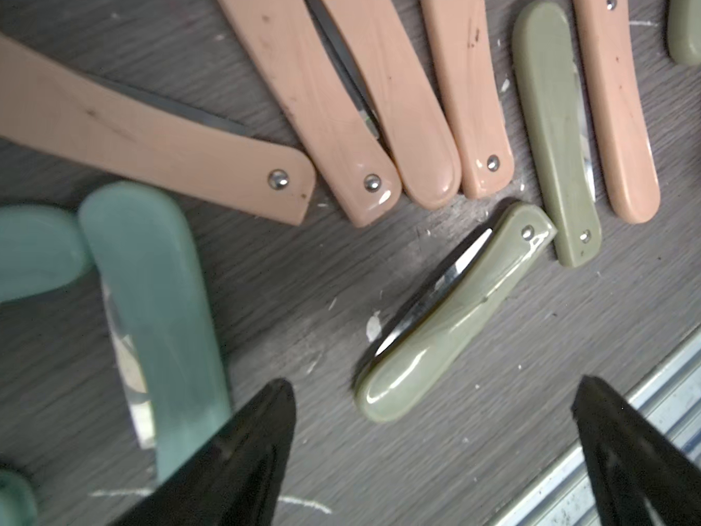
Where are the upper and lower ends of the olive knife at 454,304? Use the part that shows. 537,205 and 362,413
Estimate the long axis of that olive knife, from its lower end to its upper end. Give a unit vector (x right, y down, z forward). (0.69, -0.71, -0.12)
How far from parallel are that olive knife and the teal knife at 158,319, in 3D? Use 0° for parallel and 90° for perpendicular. 51°
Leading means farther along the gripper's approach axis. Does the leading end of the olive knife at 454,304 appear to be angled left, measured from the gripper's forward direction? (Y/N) N
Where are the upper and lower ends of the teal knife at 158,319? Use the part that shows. 129,181 and 190,465
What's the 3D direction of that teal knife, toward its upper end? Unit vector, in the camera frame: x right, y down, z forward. (-0.12, -0.94, -0.33)
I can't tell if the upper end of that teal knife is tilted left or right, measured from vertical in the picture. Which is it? left
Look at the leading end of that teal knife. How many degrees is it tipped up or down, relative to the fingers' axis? 75° up
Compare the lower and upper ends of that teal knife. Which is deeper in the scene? lower
